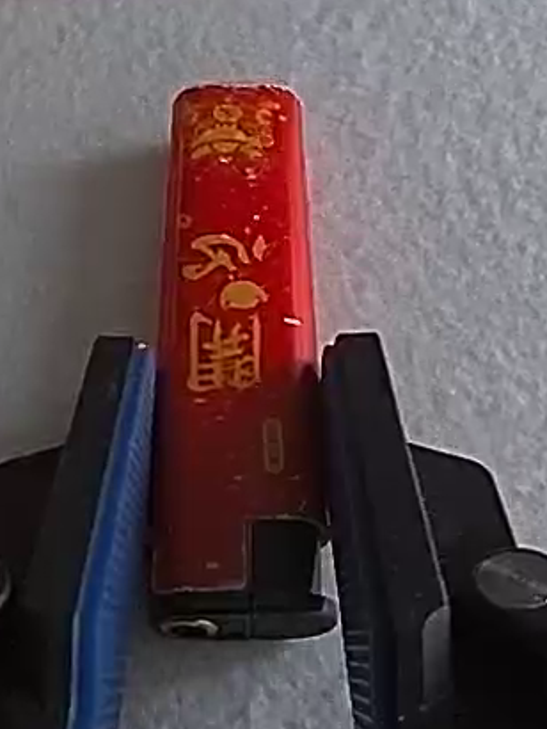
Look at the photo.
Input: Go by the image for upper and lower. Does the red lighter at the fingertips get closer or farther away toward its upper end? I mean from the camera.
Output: farther away
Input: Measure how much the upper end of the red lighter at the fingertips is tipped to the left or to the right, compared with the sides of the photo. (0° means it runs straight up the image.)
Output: right by 1°
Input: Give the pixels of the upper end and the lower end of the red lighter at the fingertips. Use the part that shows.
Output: [244, 85] and [237, 637]
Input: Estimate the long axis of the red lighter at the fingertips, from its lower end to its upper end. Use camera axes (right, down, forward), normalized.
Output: x=-0.01, y=-0.84, z=0.55
